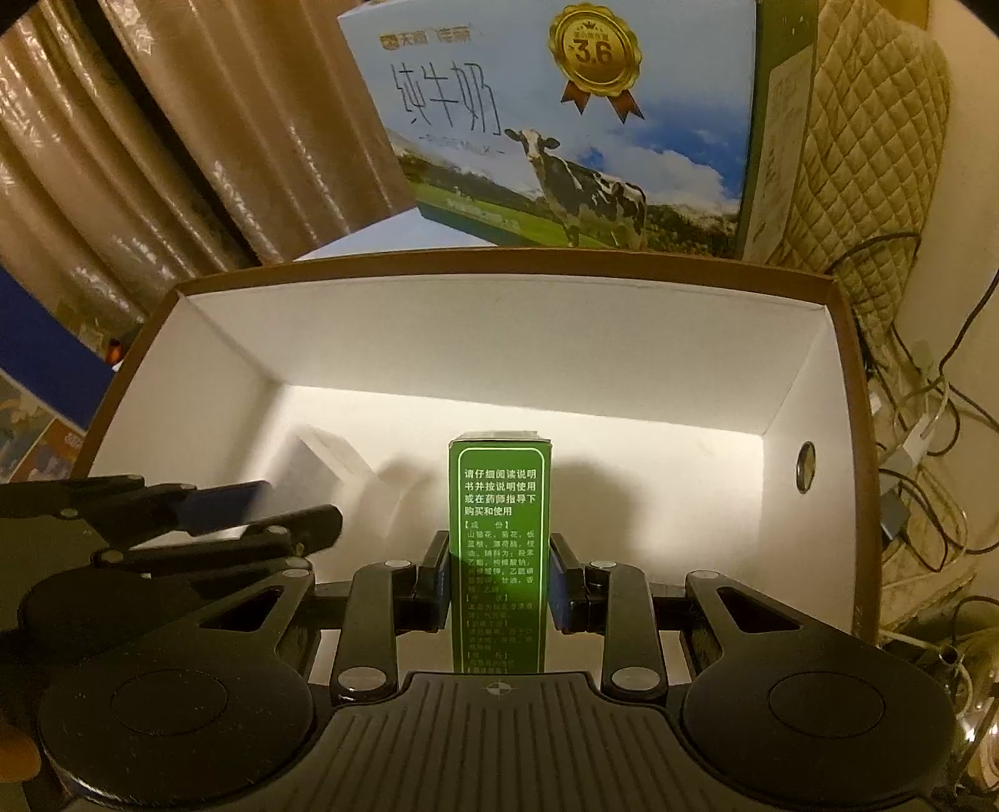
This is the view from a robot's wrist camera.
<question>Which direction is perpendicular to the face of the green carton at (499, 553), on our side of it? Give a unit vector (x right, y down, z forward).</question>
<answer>(0.00, -0.11, -0.99)</answer>
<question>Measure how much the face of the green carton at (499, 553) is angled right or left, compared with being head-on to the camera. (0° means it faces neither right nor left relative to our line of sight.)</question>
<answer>0°</answer>
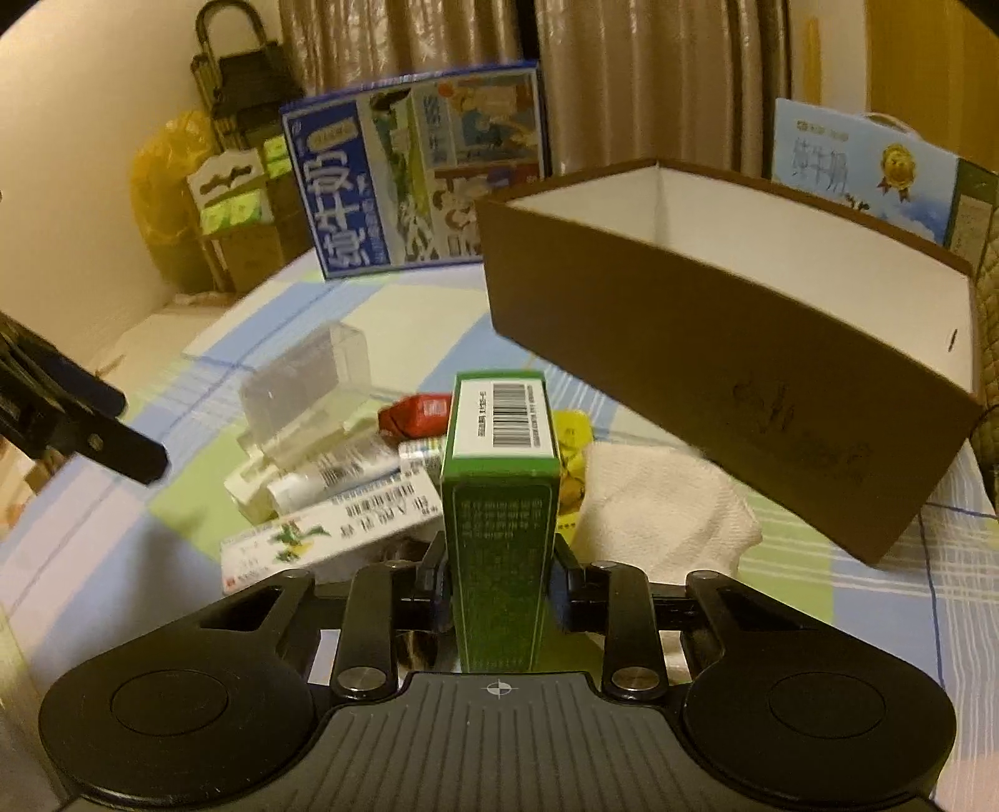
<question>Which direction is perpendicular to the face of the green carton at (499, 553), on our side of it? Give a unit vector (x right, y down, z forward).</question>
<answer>(-0.03, 0.38, -0.92)</answer>
